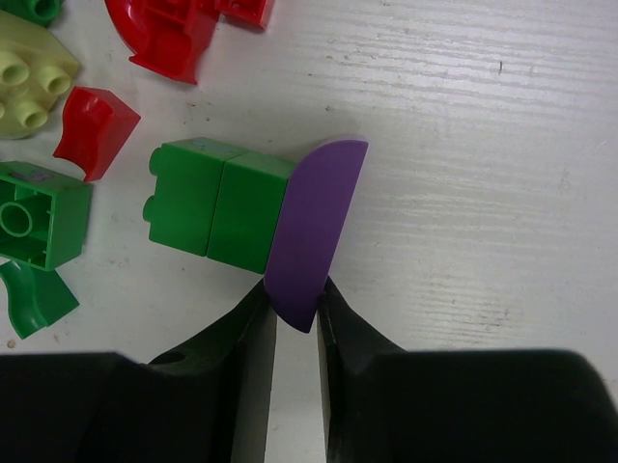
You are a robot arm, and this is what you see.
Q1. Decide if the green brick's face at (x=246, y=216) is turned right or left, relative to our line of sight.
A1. left

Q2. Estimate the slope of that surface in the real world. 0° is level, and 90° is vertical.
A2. 3°

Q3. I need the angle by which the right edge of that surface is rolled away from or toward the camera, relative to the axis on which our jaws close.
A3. 6° toward

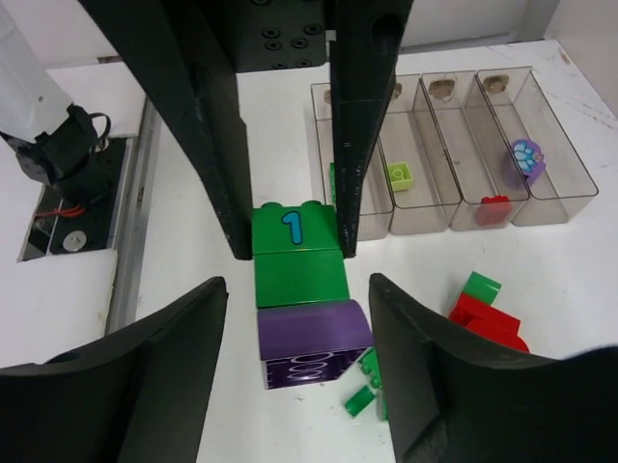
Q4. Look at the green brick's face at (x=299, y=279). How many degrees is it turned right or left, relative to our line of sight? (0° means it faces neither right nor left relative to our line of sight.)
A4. 1° right

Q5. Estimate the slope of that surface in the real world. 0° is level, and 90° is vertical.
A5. 5°

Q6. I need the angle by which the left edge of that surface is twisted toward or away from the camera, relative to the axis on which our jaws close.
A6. 3° toward

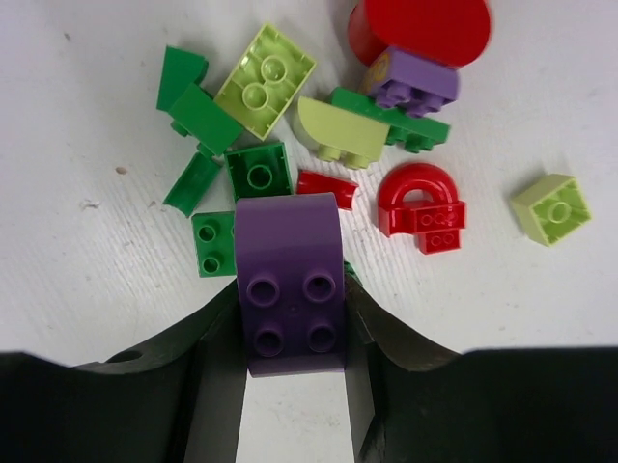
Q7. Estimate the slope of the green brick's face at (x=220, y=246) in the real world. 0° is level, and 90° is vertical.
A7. 7°

